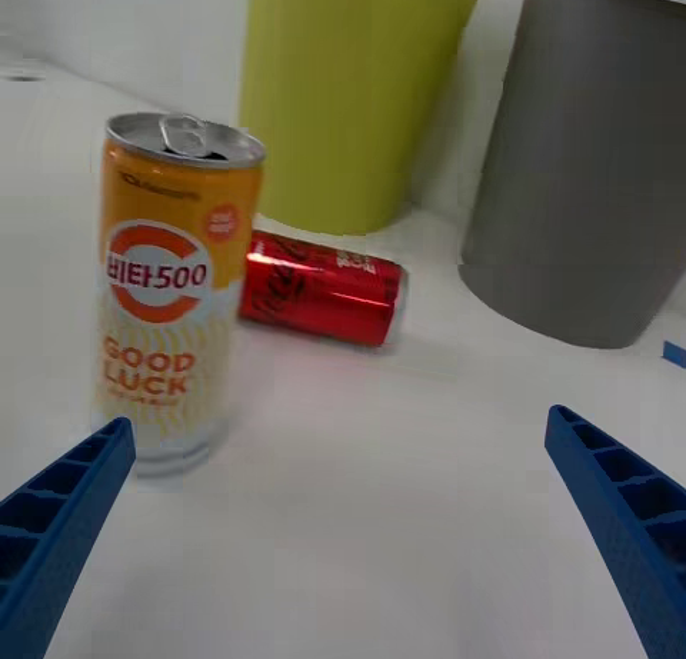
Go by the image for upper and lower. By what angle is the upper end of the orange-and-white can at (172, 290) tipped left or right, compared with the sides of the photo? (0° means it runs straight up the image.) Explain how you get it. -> Ends: upper (180, 114); lower (164, 472)
Result: Right by 2°
